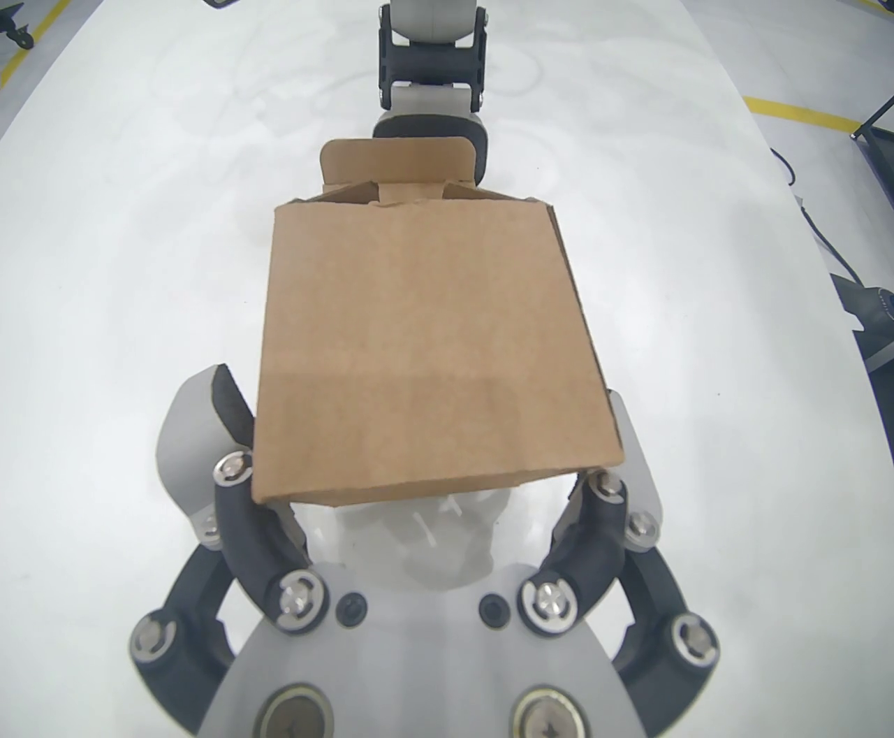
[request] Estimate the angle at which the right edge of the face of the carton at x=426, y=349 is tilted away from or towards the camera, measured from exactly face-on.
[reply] Away from the camera by 4 deg.
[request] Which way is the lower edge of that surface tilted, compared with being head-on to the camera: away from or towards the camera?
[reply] Towards the camera.
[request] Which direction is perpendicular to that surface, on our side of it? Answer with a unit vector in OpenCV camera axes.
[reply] [0.11, -0.39, -0.91]
